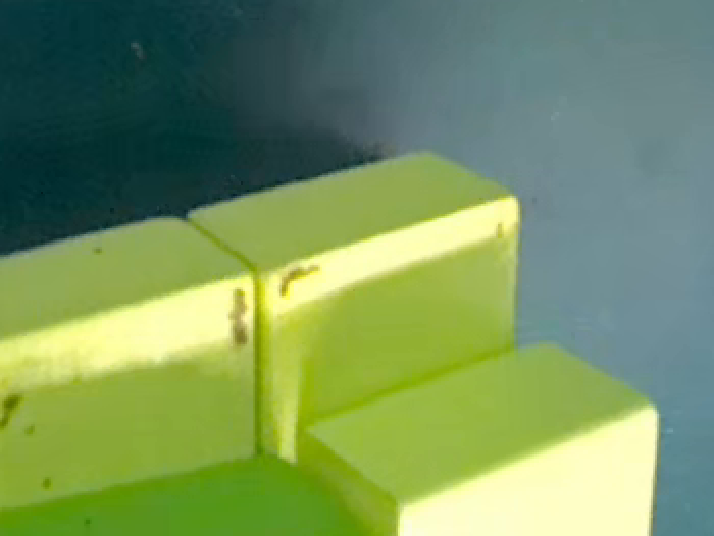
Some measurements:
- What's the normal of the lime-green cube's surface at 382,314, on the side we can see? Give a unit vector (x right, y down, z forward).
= [0.59, 0.21, -0.78]
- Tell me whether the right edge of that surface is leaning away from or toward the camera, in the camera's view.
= away from the camera
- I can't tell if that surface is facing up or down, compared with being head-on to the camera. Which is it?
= down
